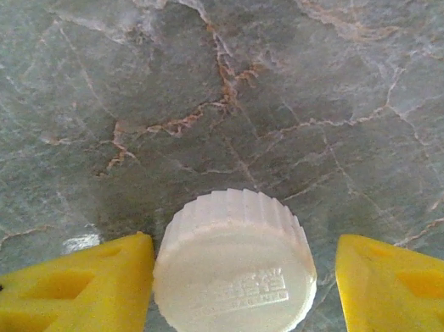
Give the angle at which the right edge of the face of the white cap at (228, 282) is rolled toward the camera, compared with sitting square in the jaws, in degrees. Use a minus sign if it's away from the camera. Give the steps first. Normal (right, down, forward): (-0.04, 0.41, -0.91)
Line between the fingertips: (1.00, 0.00, -0.07)
Result: -2
